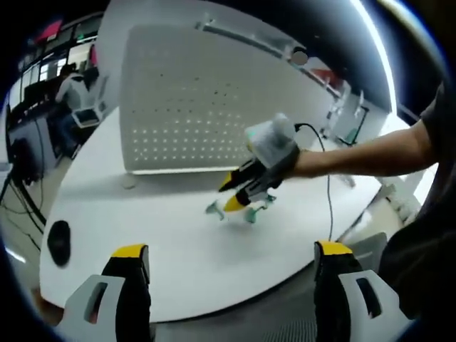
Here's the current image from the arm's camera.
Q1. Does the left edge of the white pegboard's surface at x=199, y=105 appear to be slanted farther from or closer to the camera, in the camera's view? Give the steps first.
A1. Normal (right, down, forward): [0.39, 0.61, -0.69]
Result: Closer.

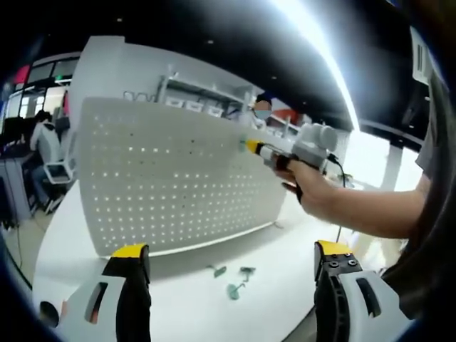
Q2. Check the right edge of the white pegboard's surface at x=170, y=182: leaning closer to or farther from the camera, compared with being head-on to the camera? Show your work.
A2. Normal (right, down, forward): [0.59, 0.30, -0.75]
Result: Farther.

